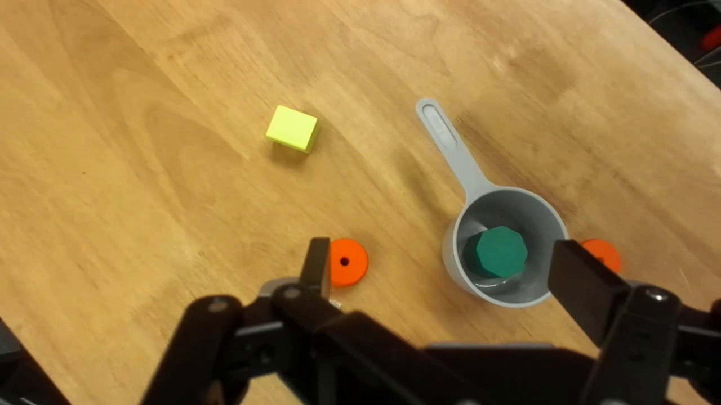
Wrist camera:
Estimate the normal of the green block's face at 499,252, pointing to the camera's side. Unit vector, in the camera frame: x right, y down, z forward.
x=-0.01, y=-0.21, z=-0.98

